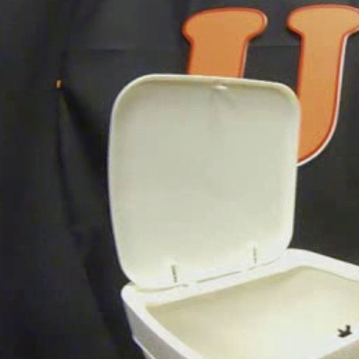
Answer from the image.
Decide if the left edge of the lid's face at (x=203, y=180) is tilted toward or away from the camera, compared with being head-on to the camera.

toward the camera

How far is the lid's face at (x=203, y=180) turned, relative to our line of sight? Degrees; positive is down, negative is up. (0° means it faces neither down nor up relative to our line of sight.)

13

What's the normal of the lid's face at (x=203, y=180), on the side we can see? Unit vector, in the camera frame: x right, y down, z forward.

(0.42, 0.20, -0.88)

